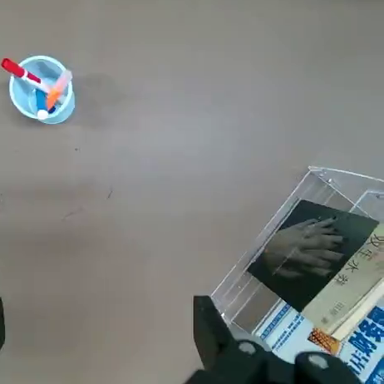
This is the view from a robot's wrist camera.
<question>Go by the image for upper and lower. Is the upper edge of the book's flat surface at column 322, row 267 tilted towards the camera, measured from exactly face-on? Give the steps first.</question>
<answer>Normal (right, down, forward): [-0.72, -0.60, -0.36]
Result: Nope</answer>
